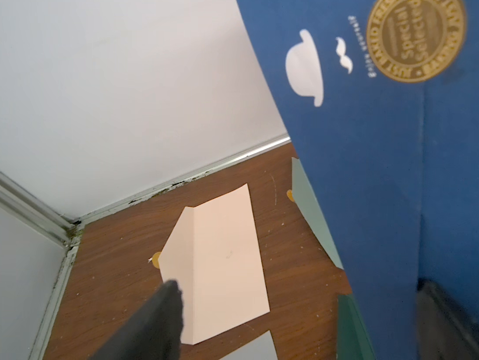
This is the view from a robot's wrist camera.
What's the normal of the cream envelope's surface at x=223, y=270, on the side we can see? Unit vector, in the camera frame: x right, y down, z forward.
x=-0.37, y=-0.59, z=-0.72
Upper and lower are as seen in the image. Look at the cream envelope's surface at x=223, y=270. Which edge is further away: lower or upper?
upper
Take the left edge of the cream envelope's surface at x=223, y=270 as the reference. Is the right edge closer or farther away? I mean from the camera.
closer
